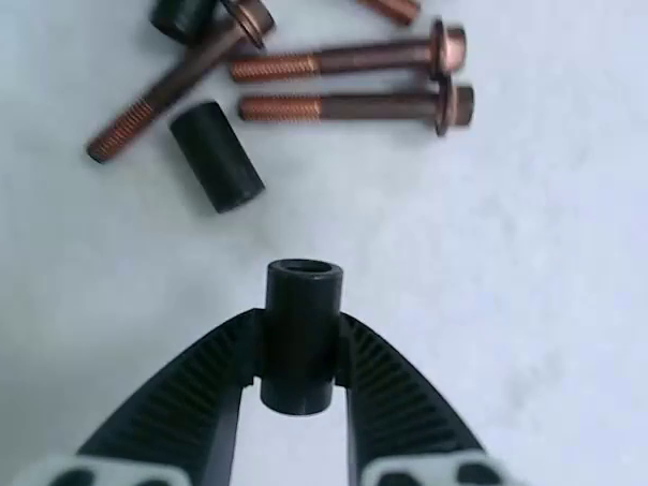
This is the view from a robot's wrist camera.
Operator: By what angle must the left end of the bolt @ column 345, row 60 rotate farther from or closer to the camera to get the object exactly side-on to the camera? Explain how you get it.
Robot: Ends: left column 230, row 71; right column 466, row 48
Axis, right to left (right, down, forward): (-0.99, 0.05, 0.11)
Result: Turn it closer to the camera by 3 degrees
